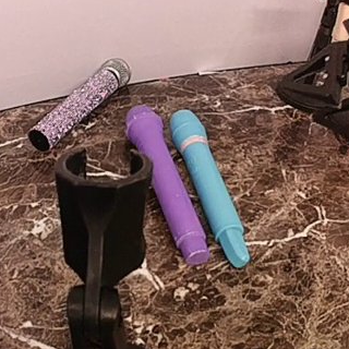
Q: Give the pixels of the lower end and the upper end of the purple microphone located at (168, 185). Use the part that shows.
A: (198, 264) and (138, 105)
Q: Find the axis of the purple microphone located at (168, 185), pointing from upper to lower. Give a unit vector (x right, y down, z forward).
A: x=0.29, y=0.72, z=-0.64
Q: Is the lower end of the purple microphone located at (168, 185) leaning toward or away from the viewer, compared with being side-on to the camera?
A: Toward the viewer
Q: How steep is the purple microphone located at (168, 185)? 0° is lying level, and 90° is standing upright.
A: 4 degrees
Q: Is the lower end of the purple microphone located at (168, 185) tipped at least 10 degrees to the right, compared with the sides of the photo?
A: Yep
